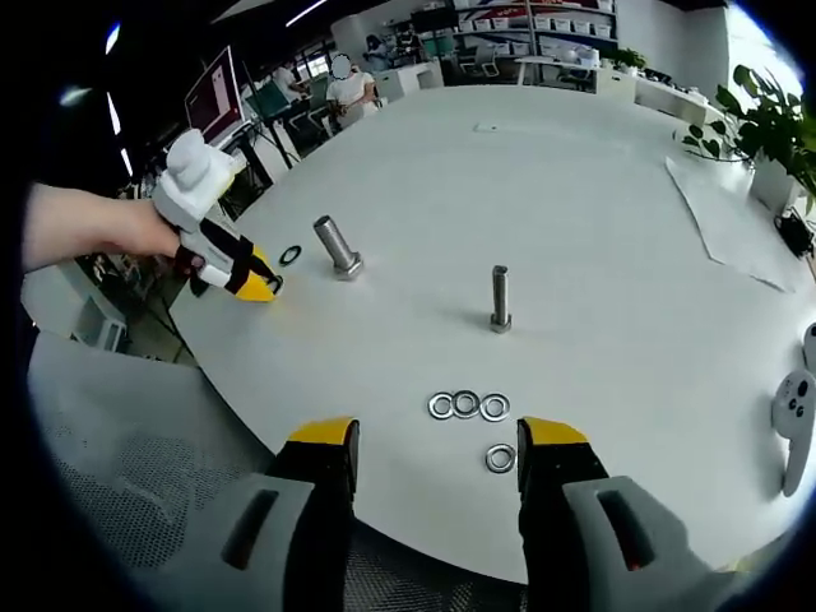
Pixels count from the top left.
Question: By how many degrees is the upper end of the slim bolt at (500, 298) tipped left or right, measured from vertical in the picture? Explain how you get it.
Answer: Ends: upper (499, 265); lower (500, 332)
Result: Left by 1 degree.

